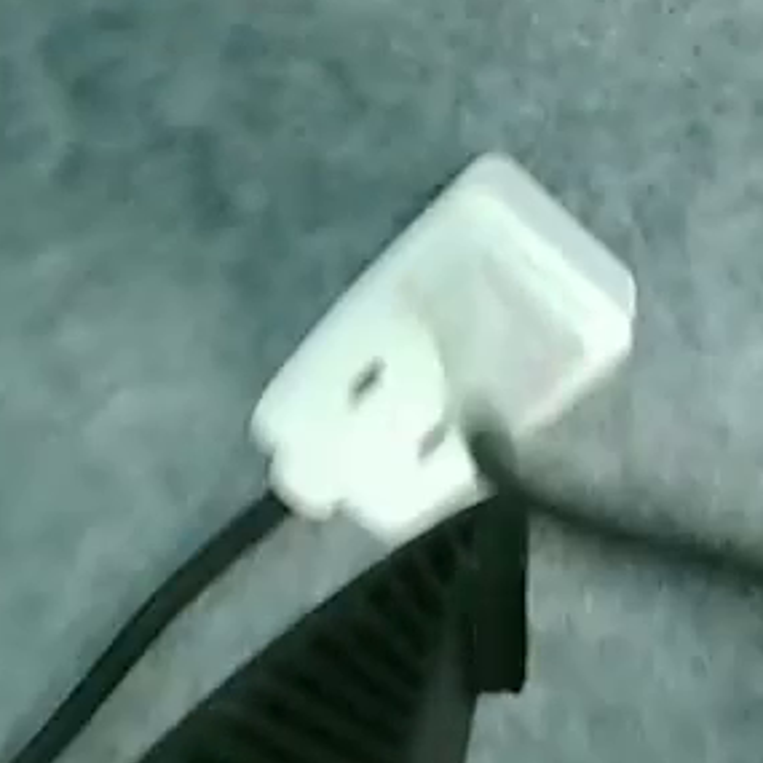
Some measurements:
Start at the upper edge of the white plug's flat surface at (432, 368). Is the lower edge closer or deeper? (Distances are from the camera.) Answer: Deeper.
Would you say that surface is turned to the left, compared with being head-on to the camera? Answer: Yes.
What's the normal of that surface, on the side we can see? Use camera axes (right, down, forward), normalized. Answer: [-0.24, 0.43, -0.87]
